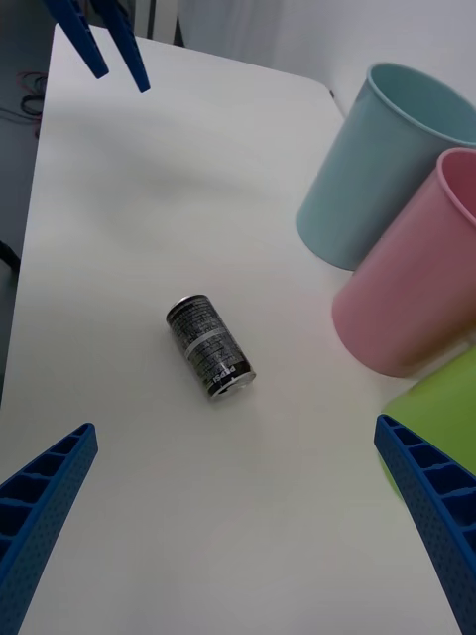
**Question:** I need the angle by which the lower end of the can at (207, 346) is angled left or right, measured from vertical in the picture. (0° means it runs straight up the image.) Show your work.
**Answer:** Ends: lower (234, 392); upper (180, 300)
Result: 30° right.

